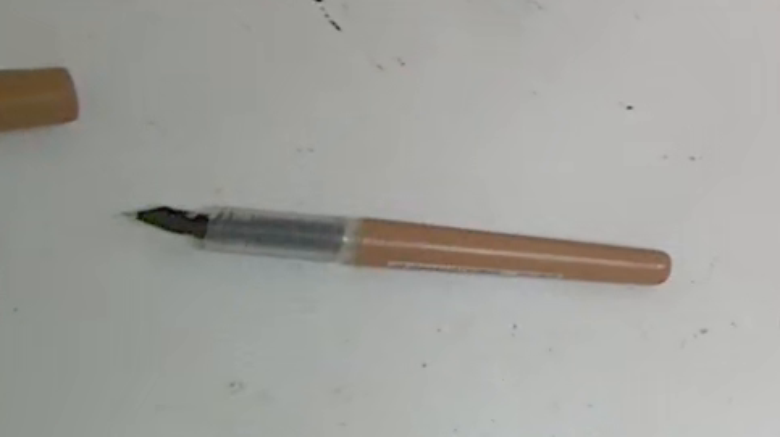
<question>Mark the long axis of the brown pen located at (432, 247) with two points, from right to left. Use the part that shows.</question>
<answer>(670, 269) and (134, 220)</answer>
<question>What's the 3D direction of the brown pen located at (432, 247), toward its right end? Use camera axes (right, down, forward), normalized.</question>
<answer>(0.99, 0.15, 0.08)</answer>
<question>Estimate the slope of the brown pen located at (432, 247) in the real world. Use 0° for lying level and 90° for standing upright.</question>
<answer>0 deg</answer>
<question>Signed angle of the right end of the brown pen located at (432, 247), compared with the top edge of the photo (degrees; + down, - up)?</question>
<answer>5</answer>
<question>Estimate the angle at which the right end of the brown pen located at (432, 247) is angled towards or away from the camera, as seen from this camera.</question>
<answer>7 deg away from the camera</answer>
